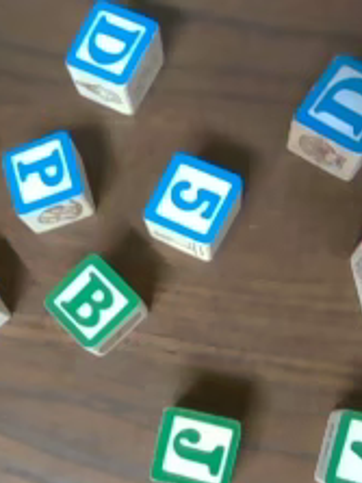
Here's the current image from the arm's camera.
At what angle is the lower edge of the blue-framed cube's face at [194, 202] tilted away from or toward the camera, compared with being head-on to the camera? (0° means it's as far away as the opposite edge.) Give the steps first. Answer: Normal (right, down, forward): [-0.06, -0.24, -0.97]
Result: 17 degrees toward.
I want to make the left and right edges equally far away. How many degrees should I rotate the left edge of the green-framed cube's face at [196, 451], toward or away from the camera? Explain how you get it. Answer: Normal (right, down, forward): [-0.06, -0.23, -0.97]
Result: Turn it 2 degrees toward the camera.
